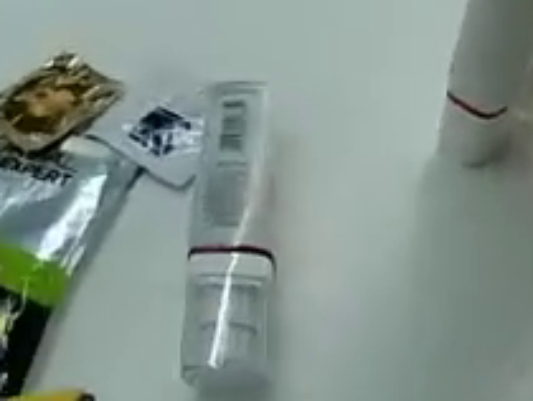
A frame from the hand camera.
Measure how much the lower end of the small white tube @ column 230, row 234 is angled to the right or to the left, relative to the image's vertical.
left by 3°
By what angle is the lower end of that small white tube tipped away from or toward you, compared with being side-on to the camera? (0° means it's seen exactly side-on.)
toward by 31°
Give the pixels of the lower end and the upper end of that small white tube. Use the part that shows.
column 224, row 386 and column 240, row 81
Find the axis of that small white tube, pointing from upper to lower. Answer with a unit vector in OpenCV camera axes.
(-0.02, 0.85, -0.53)
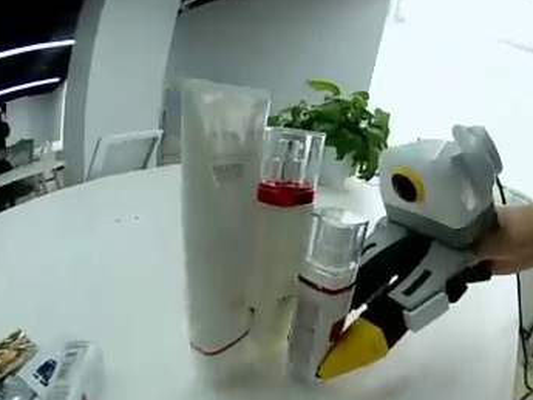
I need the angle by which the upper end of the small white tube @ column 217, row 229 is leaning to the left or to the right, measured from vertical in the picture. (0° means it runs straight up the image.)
right by 2°
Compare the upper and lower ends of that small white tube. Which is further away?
lower
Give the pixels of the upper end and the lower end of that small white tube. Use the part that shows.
column 231, row 80 and column 220, row 382
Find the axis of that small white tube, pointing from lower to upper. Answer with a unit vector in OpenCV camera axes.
(0.08, -0.98, -0.20)
